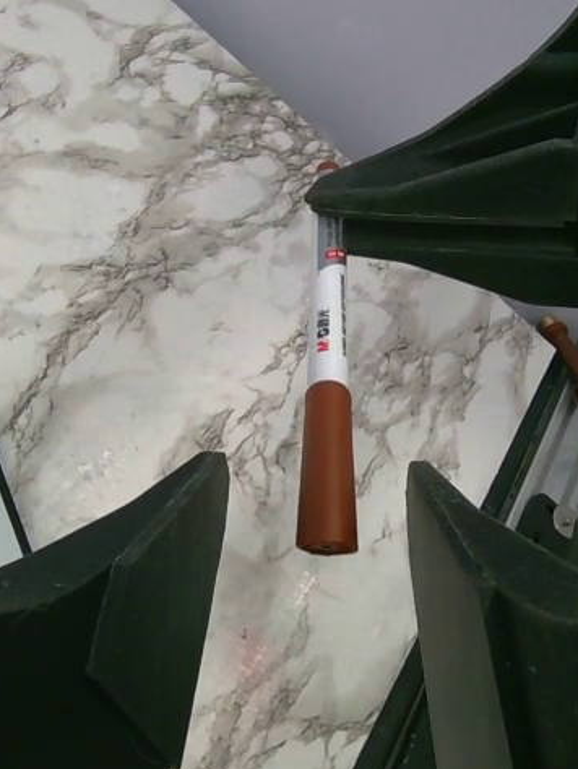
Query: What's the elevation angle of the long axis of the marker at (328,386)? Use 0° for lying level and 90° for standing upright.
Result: 13 degrees
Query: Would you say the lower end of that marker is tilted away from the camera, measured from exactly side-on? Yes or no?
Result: No
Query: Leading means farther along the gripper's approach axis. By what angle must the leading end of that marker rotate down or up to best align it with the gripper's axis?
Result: 0 degrees
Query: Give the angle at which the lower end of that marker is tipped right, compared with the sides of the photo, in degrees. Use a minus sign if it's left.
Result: 0
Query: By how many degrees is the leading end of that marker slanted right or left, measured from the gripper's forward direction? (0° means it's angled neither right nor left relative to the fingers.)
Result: 0 degrees
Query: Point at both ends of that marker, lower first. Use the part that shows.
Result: (328,554) and (328,216)
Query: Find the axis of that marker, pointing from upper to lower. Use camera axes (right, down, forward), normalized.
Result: x=-0.04, y=0.76, z=-0.65
